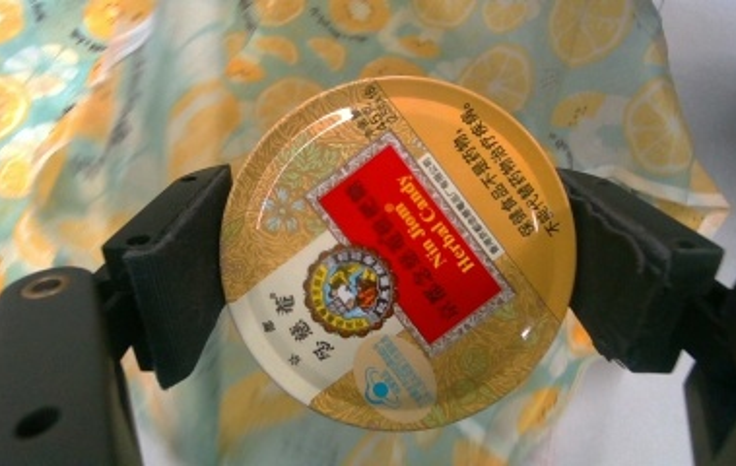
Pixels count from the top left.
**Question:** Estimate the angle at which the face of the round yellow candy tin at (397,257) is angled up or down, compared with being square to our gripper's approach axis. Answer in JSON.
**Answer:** {"direction": "up", "degrees": 16}

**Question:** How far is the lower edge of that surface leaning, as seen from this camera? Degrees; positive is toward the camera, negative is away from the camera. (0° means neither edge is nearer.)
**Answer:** -5

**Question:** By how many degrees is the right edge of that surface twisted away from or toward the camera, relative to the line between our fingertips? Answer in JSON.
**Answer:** {"direction": "none", "degrees": 0}

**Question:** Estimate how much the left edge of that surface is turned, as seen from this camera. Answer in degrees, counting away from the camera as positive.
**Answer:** -4

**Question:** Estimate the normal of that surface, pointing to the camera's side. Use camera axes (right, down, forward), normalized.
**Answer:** (0.01, 0.03, -1.00)

